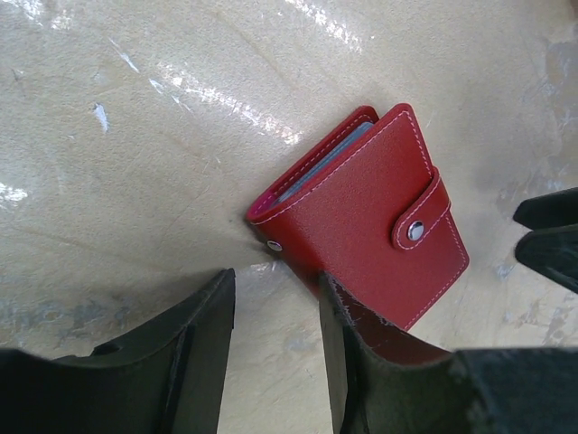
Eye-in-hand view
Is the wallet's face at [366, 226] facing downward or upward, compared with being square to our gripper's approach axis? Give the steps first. Normal (right, down, forward): (0.41, 0.29, -0.86)
Fingers: (0.00, -0.74, 0.67)
Result: upward
